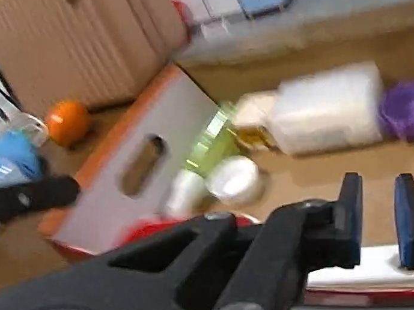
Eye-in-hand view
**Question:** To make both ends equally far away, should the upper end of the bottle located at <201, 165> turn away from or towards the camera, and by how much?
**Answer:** turn it 26 degrees towards the camera

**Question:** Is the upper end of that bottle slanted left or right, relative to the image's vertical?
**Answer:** right

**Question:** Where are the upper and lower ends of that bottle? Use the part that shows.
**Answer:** <232, 112> and <171, 218>

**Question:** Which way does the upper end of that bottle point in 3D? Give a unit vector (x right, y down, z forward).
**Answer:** x=0.46, y=-0.77, z=0.45

